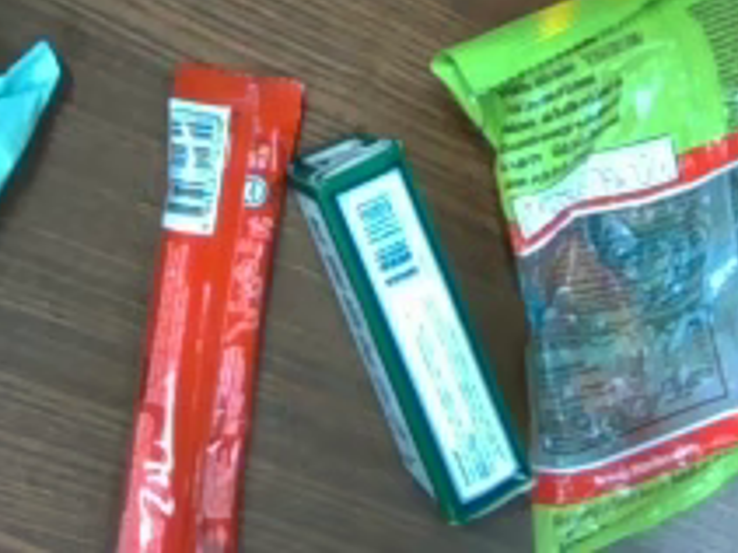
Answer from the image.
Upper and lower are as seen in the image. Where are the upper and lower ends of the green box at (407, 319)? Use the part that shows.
(338, 141) and (483, 514)
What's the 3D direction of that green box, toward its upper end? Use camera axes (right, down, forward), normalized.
(-0.36, -0.89, -0.27)
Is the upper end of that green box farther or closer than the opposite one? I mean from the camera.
Closer
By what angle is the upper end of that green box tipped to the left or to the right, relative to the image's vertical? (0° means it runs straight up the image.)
Left by 21°
